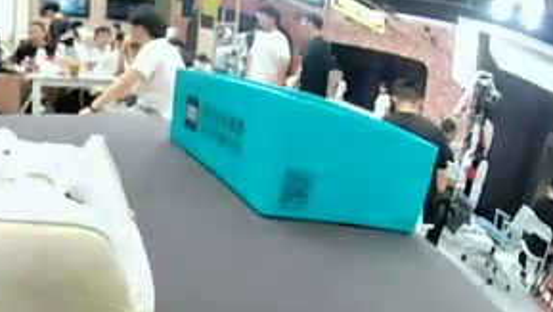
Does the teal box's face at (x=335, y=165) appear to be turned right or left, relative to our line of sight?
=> right
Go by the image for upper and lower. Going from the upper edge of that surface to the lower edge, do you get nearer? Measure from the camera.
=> no
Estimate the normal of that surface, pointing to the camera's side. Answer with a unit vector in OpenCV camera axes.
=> [0.51, 0.28, -0.81]
